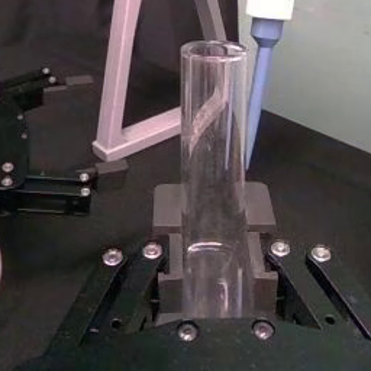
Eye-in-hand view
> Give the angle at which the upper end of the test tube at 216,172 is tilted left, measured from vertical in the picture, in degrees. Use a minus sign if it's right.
1
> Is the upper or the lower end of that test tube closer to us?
upper
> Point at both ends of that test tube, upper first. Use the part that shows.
214,41 and 217,318
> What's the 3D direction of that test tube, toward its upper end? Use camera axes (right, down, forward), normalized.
[-0.02, -0.91, -0.41]
